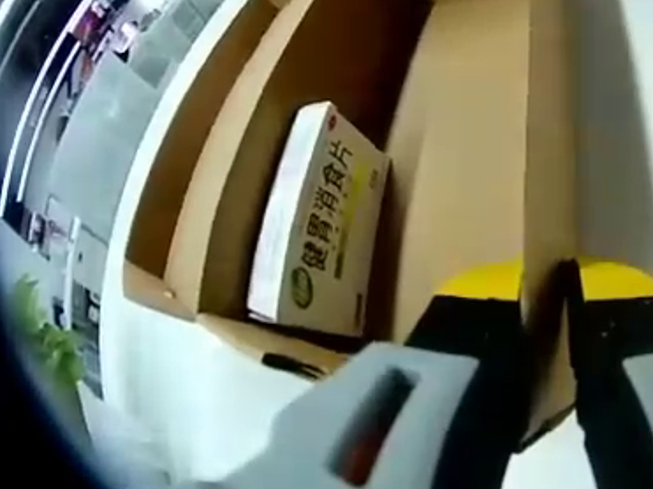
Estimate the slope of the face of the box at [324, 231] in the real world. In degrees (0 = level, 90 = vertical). 90°
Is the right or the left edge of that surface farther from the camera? right
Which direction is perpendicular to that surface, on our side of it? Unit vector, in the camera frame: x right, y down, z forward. (0.68, 0.06, -0.74)
